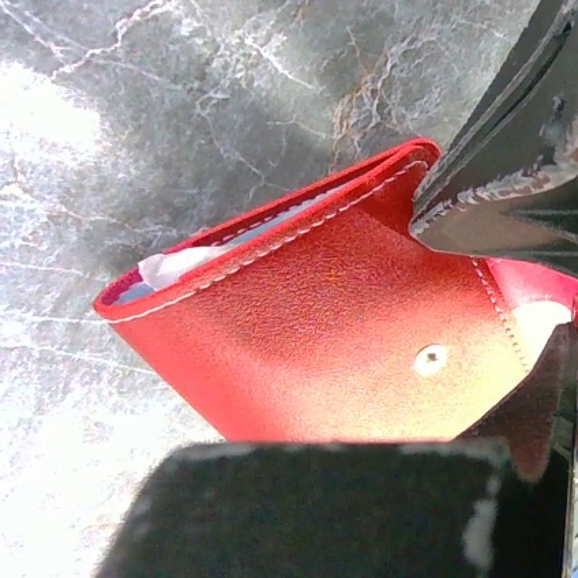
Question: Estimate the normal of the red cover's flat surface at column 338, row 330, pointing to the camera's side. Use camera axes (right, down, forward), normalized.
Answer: (0.12, 0.44, -0.89)

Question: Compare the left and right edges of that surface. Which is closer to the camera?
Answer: Left

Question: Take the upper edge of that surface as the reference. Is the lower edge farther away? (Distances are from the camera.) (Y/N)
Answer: Y

